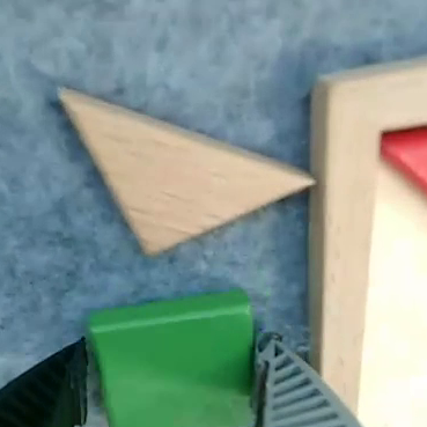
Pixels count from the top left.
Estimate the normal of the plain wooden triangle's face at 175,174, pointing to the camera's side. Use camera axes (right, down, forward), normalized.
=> x=0.20, y=0.37, z=-0.91
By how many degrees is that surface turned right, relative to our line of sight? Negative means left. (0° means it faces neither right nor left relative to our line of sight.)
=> 9
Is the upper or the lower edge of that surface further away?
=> Lower.
